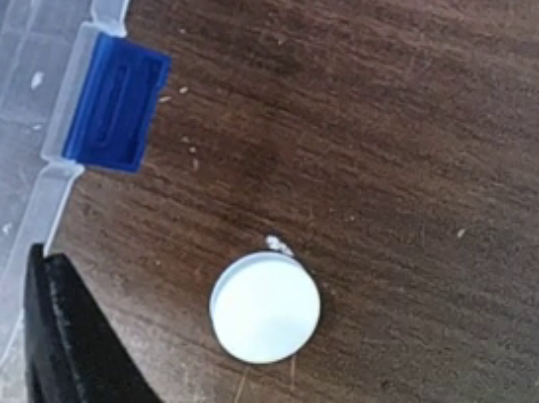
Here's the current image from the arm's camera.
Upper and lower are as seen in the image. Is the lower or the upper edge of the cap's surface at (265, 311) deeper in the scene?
Lower.
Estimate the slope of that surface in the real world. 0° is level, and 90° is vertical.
2°.
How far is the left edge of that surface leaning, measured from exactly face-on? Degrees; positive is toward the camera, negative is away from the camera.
6
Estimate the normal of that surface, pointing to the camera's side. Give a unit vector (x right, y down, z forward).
[0.11, 0.07, -0.99]
